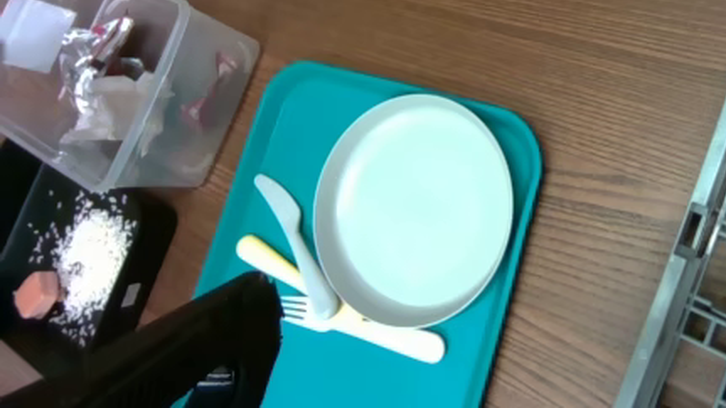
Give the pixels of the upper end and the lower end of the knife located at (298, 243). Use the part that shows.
(267, 170) and (330, 317)

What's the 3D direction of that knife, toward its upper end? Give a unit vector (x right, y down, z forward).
[-0.38, -0.68, 0.62]

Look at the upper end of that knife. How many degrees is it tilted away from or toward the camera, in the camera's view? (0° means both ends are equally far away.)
Away by 39°

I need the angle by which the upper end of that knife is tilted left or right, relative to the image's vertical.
Left by 23°

